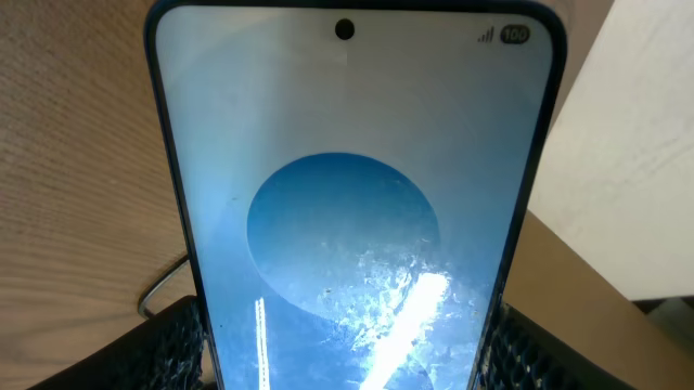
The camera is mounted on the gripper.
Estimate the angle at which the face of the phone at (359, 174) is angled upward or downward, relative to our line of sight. 22 degrees down
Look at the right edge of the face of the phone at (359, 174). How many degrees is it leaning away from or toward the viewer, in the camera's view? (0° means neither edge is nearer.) 1 degree toward
